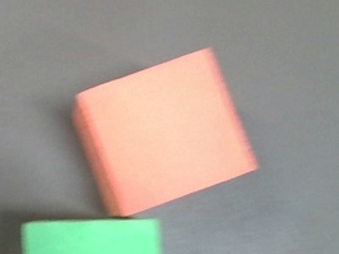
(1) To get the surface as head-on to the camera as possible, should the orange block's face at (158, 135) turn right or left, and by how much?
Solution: turn it left by 10 degrees
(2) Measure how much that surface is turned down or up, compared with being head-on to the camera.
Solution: up by 10 degrees
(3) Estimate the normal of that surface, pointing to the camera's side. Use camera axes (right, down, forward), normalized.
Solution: [0.19, -0.18, -0.97]
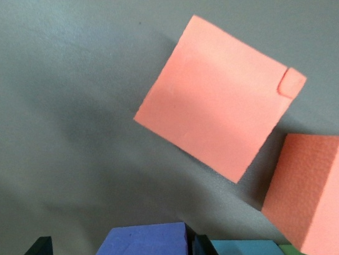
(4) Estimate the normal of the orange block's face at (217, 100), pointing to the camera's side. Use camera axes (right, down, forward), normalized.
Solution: [-0.08, -0.01, -1.00]
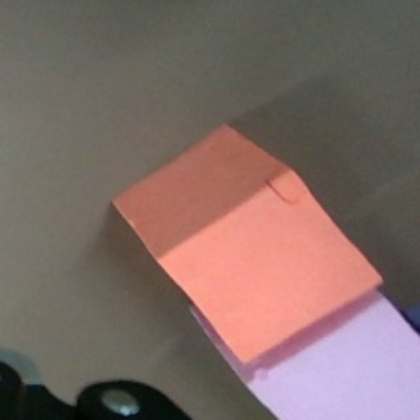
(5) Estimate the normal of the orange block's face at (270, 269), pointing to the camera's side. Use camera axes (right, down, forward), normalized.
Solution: [0.36, 0.40, -0.84]
